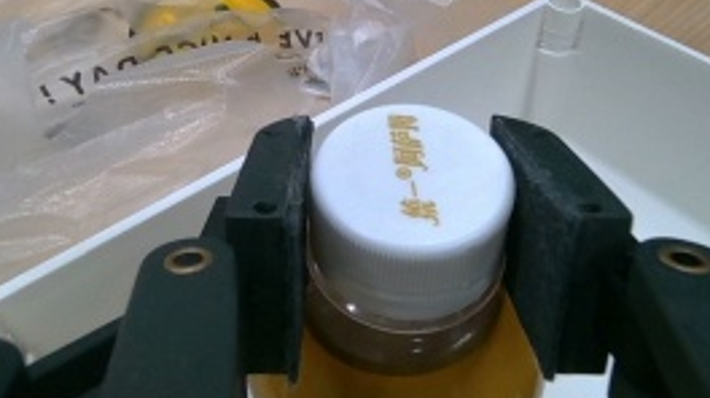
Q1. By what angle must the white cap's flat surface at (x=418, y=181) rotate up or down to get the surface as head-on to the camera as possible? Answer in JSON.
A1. {"turn": "down", "degrees": 46}

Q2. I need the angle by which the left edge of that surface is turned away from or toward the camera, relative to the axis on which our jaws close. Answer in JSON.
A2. {"direction": "toward", "degrees": 2}

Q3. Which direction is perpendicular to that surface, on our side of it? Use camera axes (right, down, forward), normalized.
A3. x=0.05, y=-0.70, z=-0.71

